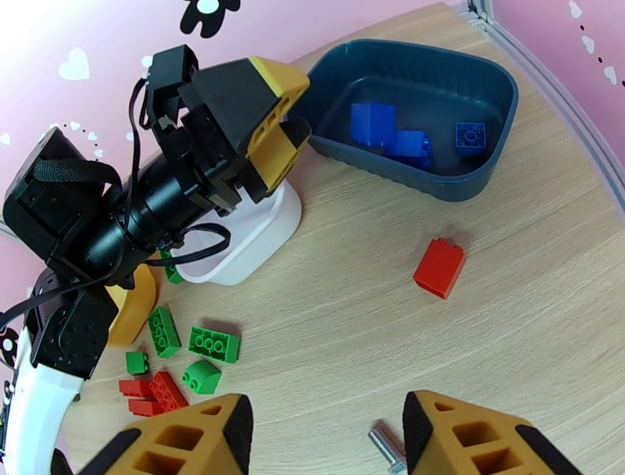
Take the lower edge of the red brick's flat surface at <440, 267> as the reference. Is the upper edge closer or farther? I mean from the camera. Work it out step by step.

Normal (right, down, forward): [-0.44, -0.36, -0.82]
Result: Farther

